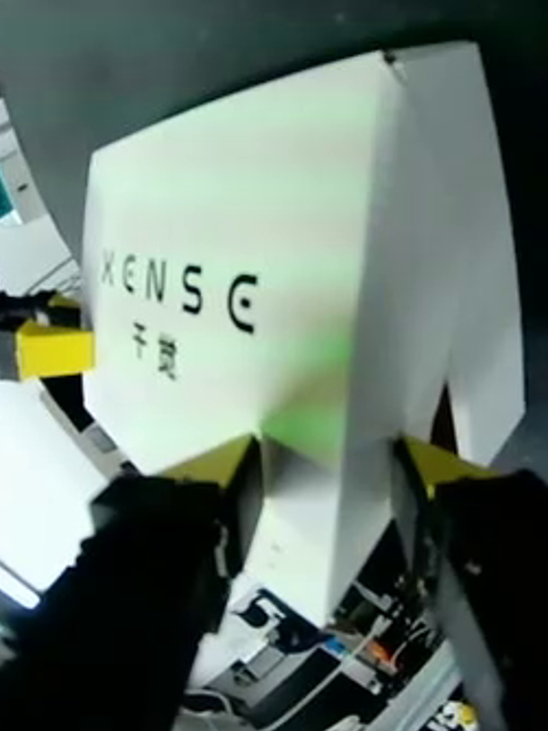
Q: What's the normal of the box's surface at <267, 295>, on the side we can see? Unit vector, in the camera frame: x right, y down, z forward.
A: [-0.77, 0.16, -0.62]
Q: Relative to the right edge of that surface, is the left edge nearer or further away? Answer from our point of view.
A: Further away
